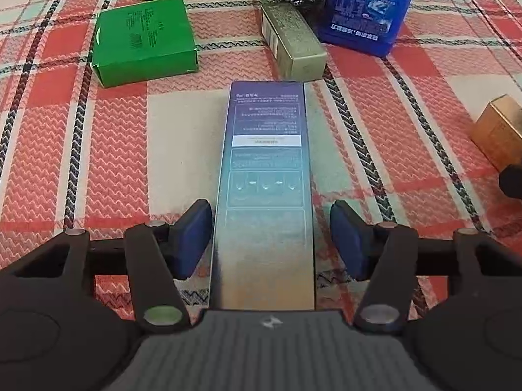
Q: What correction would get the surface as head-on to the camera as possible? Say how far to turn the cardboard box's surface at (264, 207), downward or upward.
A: Turn it downward by 28 deg
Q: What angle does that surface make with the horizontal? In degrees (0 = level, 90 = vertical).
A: 5 deg
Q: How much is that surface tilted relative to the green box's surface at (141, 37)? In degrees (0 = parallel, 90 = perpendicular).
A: 7 deg
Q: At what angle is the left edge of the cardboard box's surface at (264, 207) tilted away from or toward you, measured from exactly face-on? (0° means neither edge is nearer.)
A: 0 deg
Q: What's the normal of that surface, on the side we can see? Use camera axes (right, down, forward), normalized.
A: [-0.02, -0.49, -0.87]
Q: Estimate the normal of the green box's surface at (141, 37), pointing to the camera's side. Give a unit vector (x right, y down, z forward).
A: [0.08, -0.42, -0.90]
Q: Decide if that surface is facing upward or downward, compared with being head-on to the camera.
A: Upward
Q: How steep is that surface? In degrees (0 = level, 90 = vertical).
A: 3 deg
